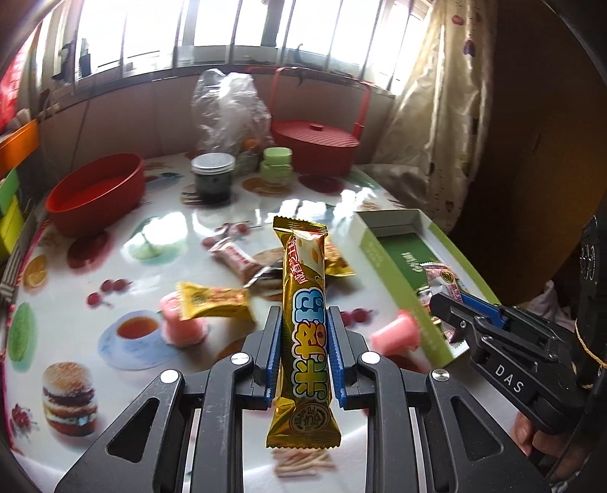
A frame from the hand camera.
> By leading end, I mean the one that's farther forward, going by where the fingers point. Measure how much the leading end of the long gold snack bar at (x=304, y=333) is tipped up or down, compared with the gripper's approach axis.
42 degrees up.
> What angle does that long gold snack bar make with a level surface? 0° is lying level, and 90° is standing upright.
12 degrees.
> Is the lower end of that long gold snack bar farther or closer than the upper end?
Closer.
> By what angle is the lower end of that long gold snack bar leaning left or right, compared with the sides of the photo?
0 degrees.
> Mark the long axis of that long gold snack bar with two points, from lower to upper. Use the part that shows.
(x=304, y=448) and (x=304, y=216)
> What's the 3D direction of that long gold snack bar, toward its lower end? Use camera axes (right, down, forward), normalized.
[0.00, 0.82, -0.57]
